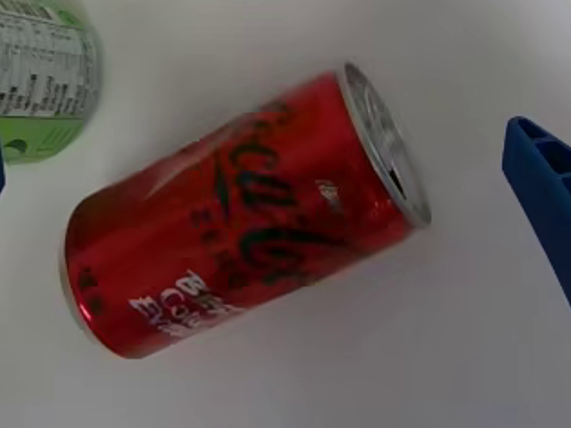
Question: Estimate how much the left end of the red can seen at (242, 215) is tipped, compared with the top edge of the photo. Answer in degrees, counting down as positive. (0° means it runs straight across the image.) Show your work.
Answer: Ends: left (72, 307); right (399, 130)
Result: 28

